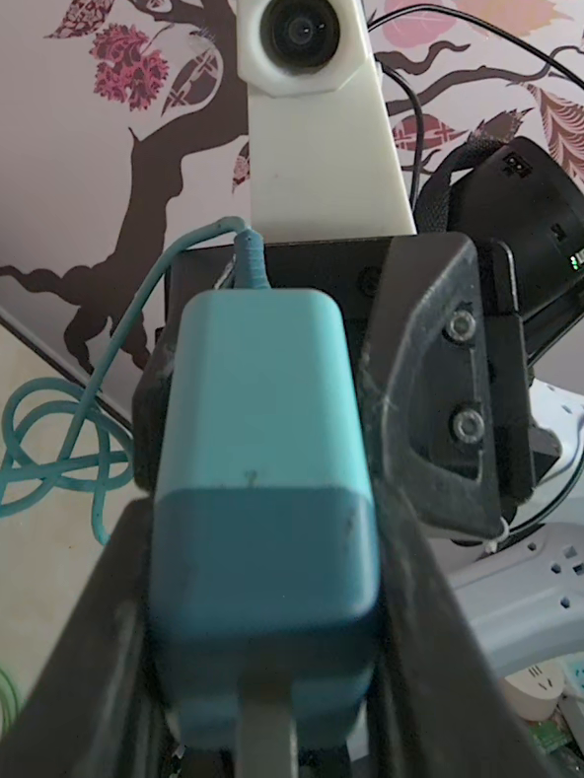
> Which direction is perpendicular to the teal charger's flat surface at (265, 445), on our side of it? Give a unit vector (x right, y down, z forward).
[0.04, -0.61, -0.79]
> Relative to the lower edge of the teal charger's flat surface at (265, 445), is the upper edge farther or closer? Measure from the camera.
farther
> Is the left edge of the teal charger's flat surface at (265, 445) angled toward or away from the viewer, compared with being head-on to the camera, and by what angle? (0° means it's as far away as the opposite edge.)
toward by 1°
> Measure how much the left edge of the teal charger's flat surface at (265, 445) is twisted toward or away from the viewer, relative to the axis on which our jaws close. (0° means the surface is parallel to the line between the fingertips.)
0°
